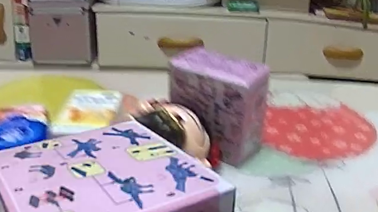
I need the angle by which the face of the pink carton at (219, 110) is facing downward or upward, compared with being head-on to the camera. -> 23° down
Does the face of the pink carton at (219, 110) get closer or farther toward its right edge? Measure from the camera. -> closer
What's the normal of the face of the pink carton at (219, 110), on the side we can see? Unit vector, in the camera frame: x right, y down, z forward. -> (-0.38, 0.37, -0.85)
